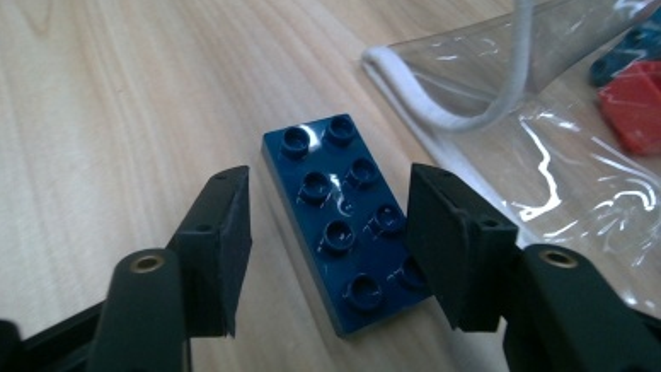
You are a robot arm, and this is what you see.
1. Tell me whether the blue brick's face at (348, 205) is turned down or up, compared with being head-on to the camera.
up
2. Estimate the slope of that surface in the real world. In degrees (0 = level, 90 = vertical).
3 degrees
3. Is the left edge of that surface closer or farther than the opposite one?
closer
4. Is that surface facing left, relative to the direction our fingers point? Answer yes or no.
no
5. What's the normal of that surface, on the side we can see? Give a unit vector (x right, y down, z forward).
[0.22, -0.39, -0.89]
